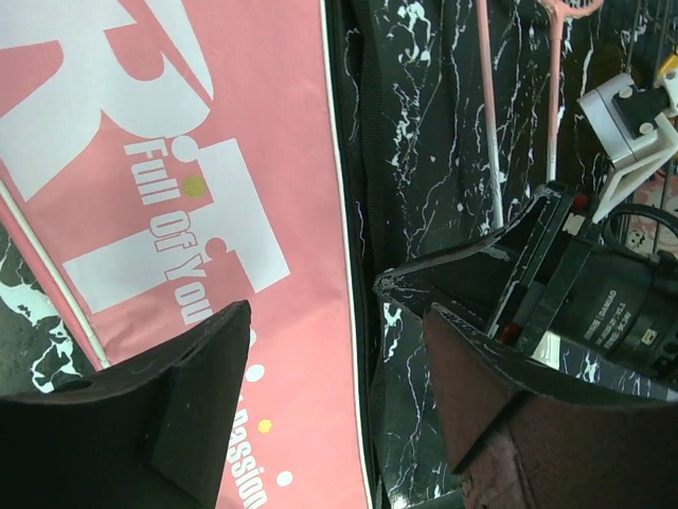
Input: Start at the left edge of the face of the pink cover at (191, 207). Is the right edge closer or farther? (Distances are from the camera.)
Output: farther
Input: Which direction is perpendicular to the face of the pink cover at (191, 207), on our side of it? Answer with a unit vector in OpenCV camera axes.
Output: [0.52, 0.09, -0.85]
